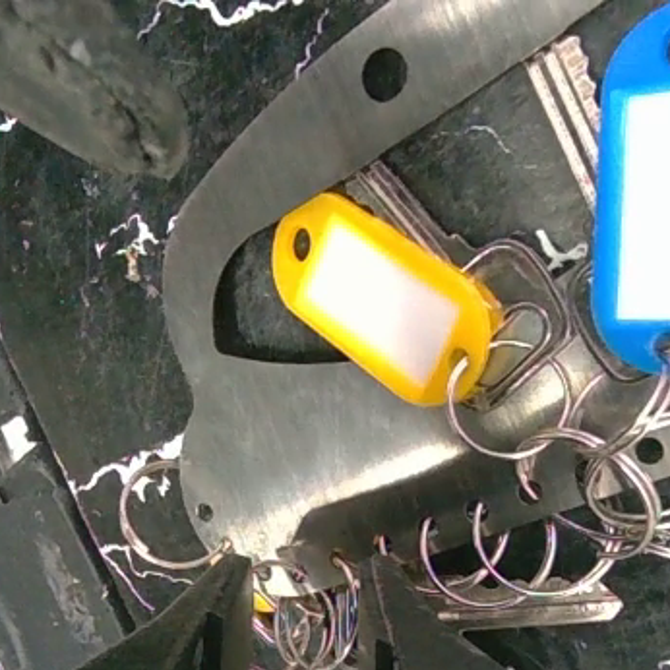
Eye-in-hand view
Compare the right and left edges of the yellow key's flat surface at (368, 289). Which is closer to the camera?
Right

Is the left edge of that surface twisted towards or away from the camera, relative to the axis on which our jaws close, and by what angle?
29° away

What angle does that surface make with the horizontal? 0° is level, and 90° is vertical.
18°

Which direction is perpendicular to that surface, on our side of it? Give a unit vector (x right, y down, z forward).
x=-0.48, y=-0.13, z=-0.87

